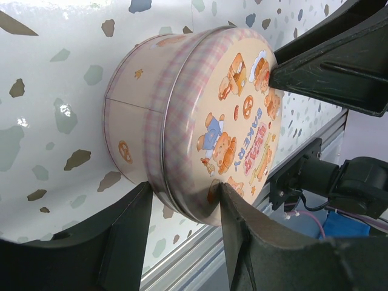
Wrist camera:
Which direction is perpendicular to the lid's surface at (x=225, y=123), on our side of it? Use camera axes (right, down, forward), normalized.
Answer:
[0.75, 0.20, -0.63]
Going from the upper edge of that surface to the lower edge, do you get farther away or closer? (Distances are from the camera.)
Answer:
Farther away
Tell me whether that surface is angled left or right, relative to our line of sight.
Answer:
Right
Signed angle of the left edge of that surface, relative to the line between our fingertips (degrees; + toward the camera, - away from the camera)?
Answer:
49
